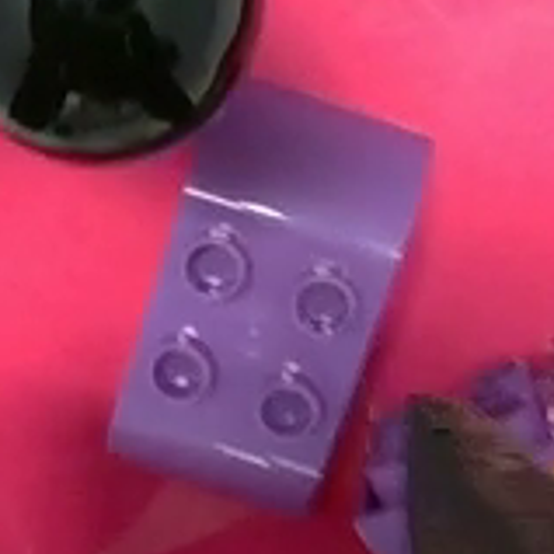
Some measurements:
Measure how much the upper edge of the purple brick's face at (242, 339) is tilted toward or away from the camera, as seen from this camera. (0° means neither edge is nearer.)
11 deg toward
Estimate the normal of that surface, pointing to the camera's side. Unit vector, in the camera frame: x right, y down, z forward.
(-0.07, 0.15, -0.99)
